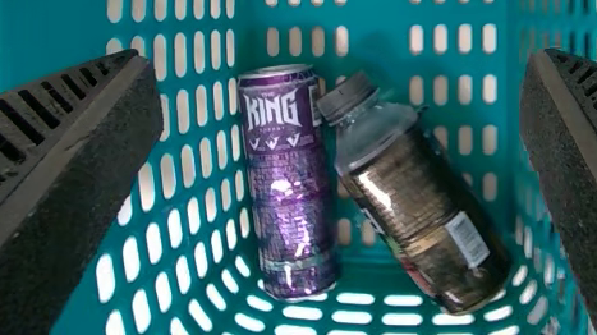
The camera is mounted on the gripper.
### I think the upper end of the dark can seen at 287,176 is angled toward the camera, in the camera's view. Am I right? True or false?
True.

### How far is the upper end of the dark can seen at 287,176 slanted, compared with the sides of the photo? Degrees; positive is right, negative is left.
-8

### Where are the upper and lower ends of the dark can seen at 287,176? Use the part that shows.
272,68 and 304,298

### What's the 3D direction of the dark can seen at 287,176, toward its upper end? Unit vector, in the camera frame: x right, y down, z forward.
[-0.15, -0.95, -0.27]

